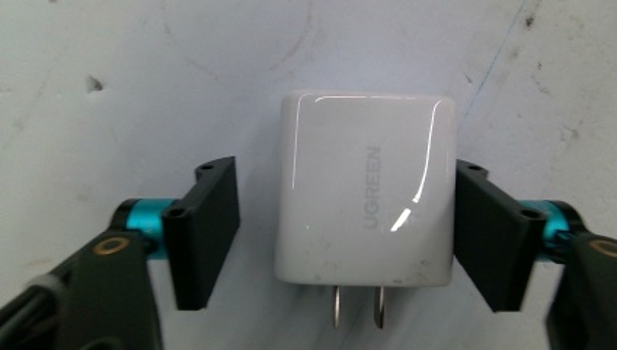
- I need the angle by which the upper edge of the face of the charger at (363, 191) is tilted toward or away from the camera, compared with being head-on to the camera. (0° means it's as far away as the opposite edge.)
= 0°
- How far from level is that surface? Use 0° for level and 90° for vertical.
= 2°
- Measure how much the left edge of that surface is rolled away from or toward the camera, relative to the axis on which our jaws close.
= 1° toward the camera
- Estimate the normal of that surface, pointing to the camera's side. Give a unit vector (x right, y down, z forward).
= x=0.01, y=-0.05, z=-1.00
